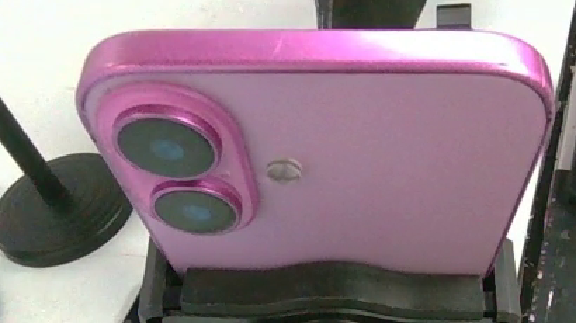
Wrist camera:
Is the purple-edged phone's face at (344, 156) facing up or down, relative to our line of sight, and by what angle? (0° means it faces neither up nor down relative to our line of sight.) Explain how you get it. Normal (right, down, forward): x=-0.10, y=0.74, z=-0.67
Result: 47 deg down
